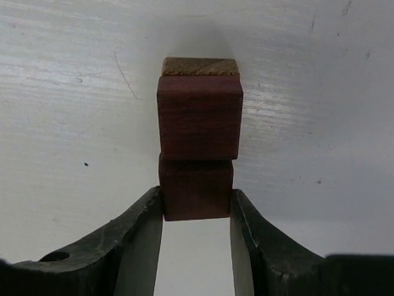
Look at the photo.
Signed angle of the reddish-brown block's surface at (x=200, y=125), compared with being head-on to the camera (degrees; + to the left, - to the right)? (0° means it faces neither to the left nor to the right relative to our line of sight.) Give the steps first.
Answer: Normal (right, down, forward): [0.00, 0.55, -0.83]
Result: 0
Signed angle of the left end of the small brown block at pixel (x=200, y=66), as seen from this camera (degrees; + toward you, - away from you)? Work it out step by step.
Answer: Ends: left (x=162, y=66); right (x=239, y=67)
Axis, right to left (right, down, forward): [-1.00, 0.00, 0.00]
Result: 1
